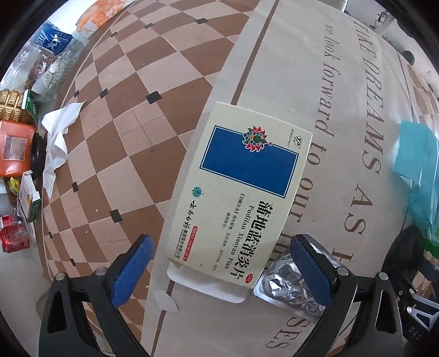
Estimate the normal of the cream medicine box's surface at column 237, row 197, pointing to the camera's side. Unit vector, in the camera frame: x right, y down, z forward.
[-0.12, -0.06, -0.99]
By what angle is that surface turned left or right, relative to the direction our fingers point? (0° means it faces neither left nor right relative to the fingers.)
8° left.
